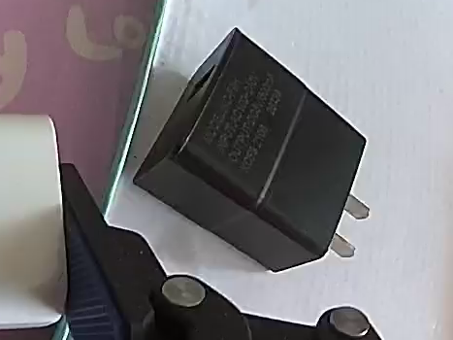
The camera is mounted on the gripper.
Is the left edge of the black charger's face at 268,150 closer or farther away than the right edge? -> Closer
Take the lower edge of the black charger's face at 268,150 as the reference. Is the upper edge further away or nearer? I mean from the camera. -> Further away
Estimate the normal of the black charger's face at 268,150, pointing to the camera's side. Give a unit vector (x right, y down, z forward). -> [0.47, -0.23, -0.85]
